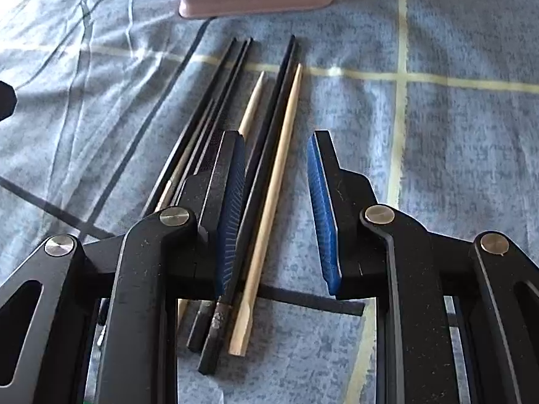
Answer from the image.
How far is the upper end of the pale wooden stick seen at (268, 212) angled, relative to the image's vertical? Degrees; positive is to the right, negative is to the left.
13
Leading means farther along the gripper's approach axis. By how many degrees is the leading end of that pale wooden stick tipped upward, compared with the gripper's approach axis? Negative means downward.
26
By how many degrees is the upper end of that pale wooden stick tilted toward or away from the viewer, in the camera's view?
28 deg away from the viewer
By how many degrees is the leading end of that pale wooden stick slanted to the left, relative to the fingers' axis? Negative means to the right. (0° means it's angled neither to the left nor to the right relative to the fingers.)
-12
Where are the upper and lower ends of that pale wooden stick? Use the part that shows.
(300, 64) and (234, 355)
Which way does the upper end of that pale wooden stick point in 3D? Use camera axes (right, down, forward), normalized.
(0.20, -0.88, 0.43)
